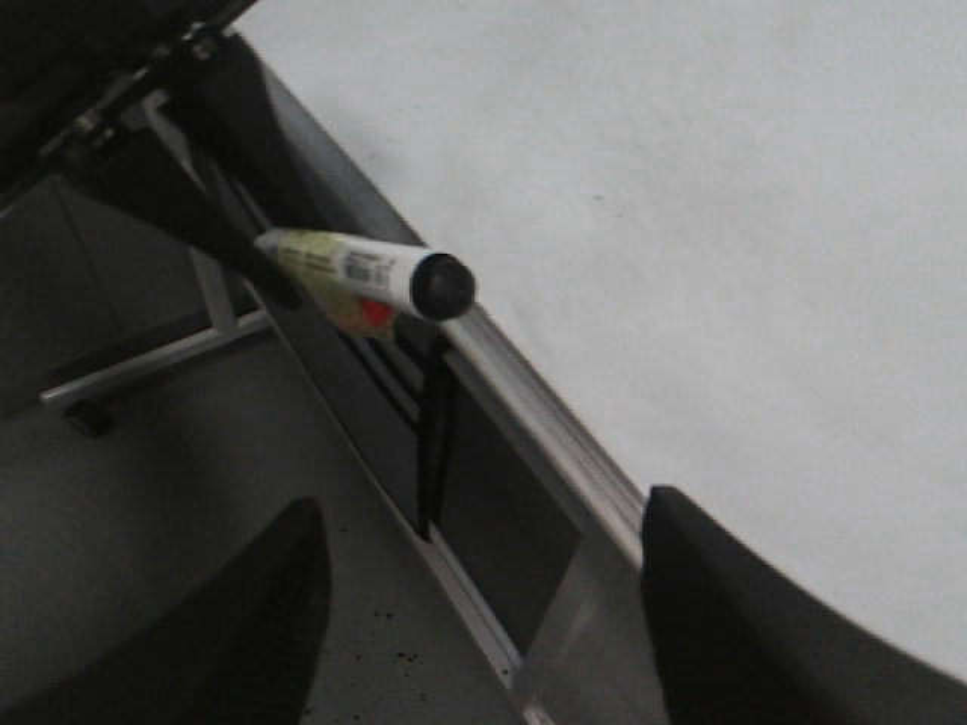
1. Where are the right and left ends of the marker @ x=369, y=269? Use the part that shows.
x=474, y=298 and x=256, y=238
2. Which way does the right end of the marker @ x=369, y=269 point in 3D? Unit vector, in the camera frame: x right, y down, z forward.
[0.60, 0.23, -0.77]
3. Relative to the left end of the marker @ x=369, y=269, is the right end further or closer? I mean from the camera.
Closer.
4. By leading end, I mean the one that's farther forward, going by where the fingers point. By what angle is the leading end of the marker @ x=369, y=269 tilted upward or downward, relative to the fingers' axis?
4° downward.
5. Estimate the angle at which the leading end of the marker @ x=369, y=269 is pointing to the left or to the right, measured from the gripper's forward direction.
37° to the left.
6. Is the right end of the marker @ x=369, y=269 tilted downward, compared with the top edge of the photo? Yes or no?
Yes.
